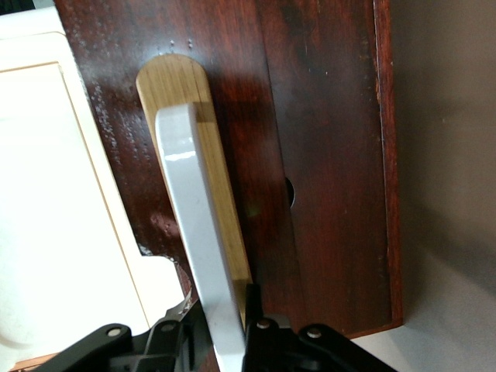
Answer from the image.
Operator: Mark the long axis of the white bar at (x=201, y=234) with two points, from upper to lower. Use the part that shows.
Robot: (x=168, y=107) and (x=238, y=371)
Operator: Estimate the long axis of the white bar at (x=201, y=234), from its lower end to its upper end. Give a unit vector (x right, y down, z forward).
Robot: x=-0.20, y=-0.95, z=-0.26
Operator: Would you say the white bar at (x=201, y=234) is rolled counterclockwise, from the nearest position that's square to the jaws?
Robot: yes
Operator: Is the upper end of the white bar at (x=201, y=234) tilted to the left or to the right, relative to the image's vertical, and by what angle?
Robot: left by 15 degrees
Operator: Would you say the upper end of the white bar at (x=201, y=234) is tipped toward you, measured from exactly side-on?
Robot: yes
